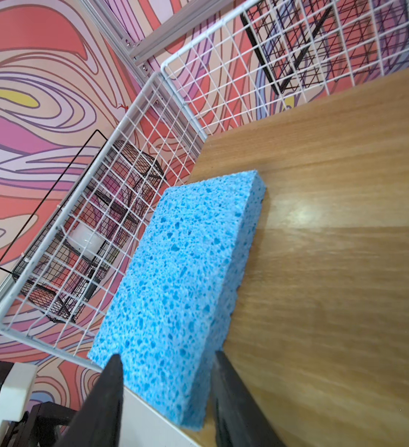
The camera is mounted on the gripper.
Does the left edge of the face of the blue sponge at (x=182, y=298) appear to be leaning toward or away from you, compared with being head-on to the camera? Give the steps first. Normal (right, down, forward): (-0.52, -0.55, -0.65)
Result: away
